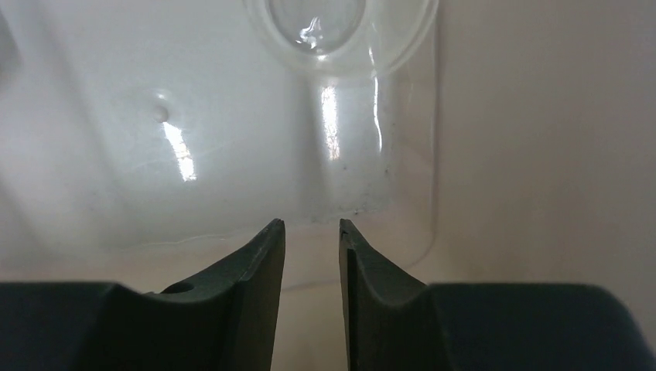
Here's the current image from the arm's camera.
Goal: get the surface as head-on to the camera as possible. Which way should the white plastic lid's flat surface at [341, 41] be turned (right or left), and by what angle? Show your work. Normal (right, down, forward): (0.13, 0.41, -0.90)
Result: turn it left by 10°
